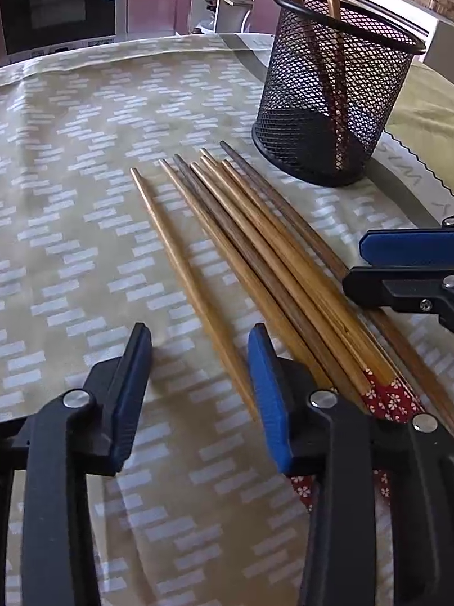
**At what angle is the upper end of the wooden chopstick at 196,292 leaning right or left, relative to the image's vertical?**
28° left

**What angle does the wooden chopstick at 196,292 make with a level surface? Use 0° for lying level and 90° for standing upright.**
1°

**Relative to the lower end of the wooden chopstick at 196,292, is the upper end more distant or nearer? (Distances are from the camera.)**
more distant

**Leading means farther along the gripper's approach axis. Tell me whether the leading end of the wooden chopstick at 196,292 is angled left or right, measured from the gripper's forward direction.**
left

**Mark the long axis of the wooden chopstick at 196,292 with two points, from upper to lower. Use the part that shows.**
132,168 and 261,415

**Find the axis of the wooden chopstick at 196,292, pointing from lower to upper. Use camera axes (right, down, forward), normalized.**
(-0.46, -0.81, 0.37)

